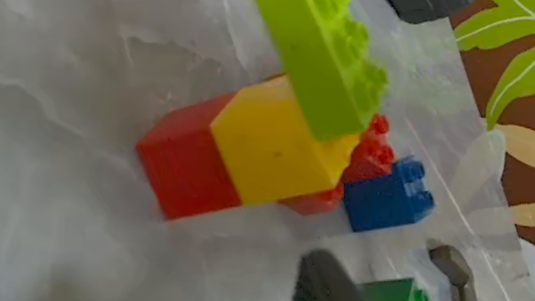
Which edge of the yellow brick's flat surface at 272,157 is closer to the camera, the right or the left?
Right
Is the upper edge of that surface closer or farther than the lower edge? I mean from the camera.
Closer
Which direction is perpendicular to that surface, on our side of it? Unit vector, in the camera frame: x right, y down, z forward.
(-0.36, 0.44, -0.82)
